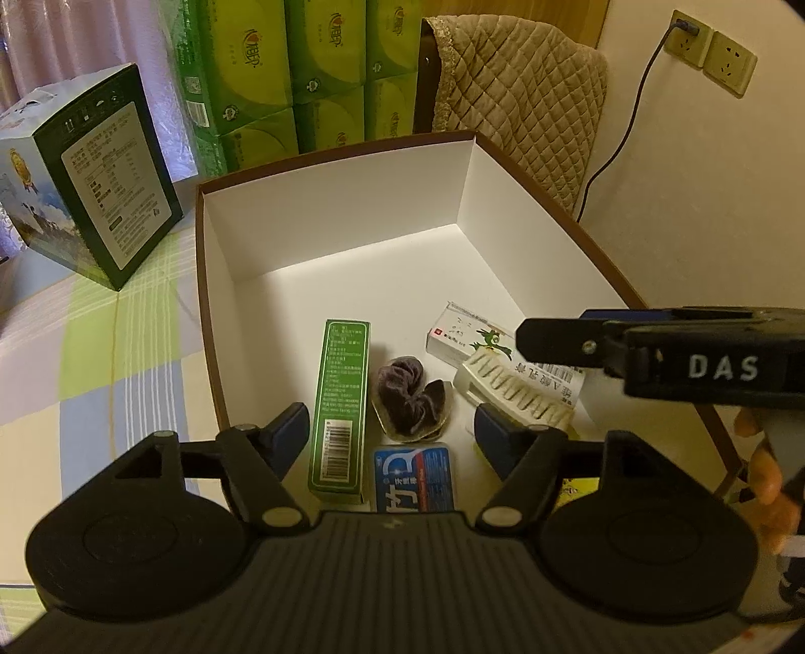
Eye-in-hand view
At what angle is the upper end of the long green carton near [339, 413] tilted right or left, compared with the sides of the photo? 5 deg right
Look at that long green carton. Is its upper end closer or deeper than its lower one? Deeper
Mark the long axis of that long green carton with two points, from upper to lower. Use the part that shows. [348, 319] and [333, 507]
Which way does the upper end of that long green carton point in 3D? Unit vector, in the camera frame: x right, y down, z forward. (0.01, -0.84, 0.54)
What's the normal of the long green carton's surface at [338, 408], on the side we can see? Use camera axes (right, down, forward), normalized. (0.09, -0.54, -0.84)
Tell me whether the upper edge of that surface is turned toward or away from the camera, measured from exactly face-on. Away
